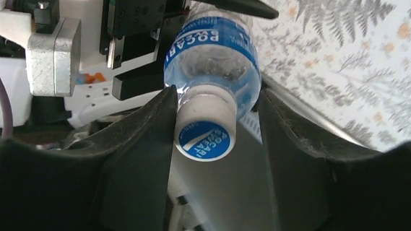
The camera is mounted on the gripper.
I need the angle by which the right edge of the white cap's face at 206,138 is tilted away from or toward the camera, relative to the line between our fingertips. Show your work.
Normal (right, down, forward): (-0.08, 0.57, -0.82)
Line between the fingertips: (1.00, 0.01, -0.06)
Result: 2° toward
